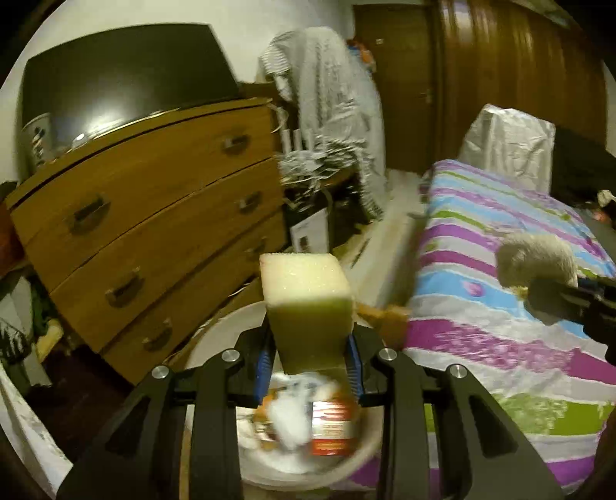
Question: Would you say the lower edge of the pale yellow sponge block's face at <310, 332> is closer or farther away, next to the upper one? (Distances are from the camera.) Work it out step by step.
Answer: Normal (right, down, forward): x=0.16, y=0.45, z=-0.88
Result: farther away

